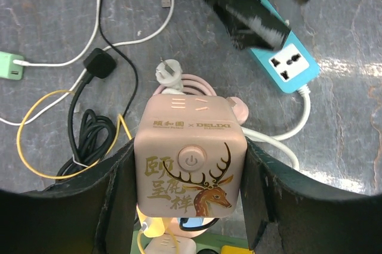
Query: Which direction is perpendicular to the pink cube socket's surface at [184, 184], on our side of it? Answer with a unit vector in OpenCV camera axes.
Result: x=0.04, y=0.40, z=-0.92
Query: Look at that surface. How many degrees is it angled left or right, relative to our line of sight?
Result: Right by 1°.
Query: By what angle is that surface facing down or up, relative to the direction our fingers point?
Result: Up by 31°.
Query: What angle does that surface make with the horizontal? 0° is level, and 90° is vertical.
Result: 24°.
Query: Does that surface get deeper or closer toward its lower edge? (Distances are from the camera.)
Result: Deeper.
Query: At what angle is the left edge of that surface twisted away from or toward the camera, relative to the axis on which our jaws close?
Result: Toward by 3°.
